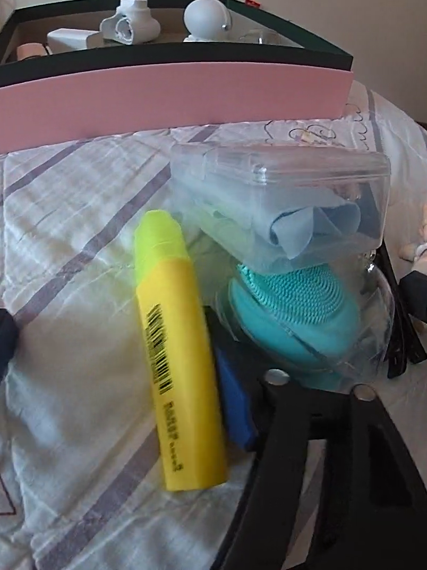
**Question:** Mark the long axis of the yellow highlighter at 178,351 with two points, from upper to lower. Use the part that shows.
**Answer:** 151,210 and 197,489

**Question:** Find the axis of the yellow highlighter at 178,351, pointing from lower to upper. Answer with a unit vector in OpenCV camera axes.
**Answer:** [-0.24, -0.90, 0.36]

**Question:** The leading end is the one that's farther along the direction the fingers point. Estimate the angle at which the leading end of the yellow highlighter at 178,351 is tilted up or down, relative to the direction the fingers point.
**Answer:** up by 40°

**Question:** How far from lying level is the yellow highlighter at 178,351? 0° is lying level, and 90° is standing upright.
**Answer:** 7°

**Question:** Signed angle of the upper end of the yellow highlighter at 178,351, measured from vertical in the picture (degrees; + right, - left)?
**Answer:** -9

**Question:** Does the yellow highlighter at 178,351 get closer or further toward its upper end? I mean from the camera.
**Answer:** further

